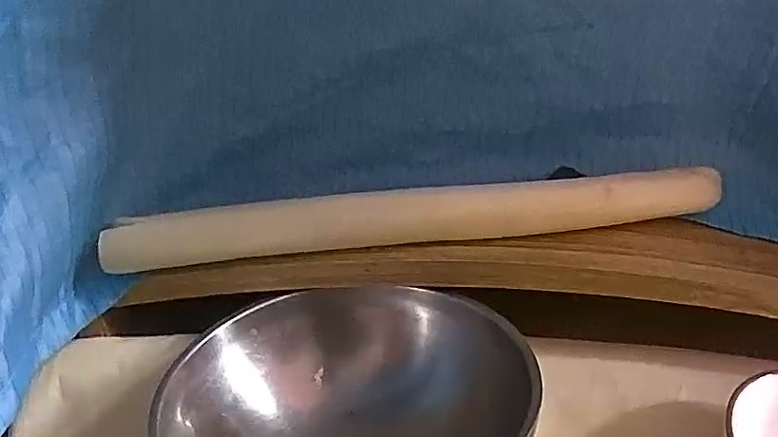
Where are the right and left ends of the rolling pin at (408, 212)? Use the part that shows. (721, 213) and (100, 271)
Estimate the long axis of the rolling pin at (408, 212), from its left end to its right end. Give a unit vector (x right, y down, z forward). [1.00, -0.09, 0.02]
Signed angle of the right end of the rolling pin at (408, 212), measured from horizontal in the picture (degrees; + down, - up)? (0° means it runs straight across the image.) -5
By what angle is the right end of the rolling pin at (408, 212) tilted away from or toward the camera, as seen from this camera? 3 deg away.
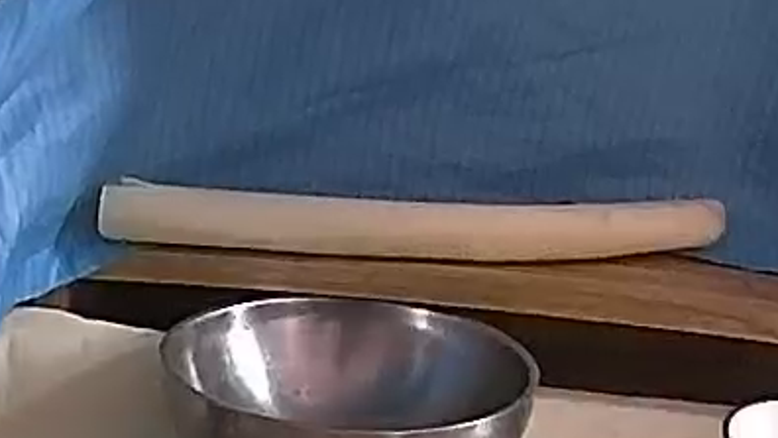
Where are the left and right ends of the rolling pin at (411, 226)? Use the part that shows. (99, 225) and (723, 243)
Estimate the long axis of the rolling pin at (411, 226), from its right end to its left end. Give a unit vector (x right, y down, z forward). [-1.00, -0.03, -0.10]
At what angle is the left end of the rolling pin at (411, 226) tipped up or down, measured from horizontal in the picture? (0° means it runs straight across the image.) 2 deg up.
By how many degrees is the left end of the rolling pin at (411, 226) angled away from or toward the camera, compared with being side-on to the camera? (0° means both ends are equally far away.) 7 deg toward.
